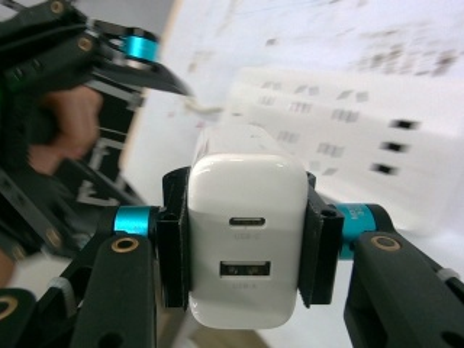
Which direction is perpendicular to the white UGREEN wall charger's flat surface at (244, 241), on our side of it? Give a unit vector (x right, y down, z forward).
x=0.07, y=0.27, z=-0.96
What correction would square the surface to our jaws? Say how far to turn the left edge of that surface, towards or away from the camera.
Turn it 1 degree towards the camera
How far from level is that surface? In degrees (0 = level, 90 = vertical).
61 degrees
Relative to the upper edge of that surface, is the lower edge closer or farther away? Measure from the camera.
Farther away
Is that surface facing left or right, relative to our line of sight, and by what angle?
6 degrees right
